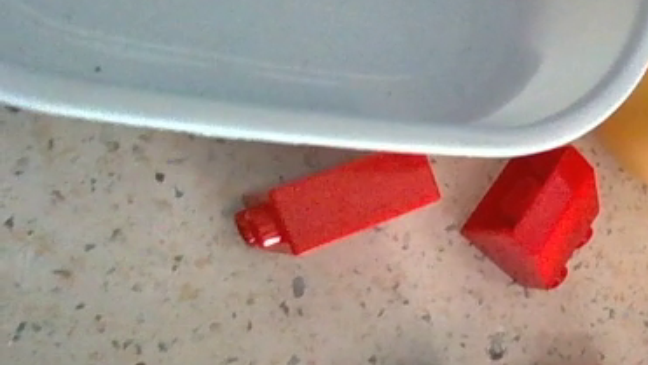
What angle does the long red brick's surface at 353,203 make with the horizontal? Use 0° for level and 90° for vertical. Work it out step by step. Normal (right, down, forward): x=0.27, y=-0.01, z=-0.96
Up: x=0.26, y=-0.05, z=-0.96
Result: 2°.
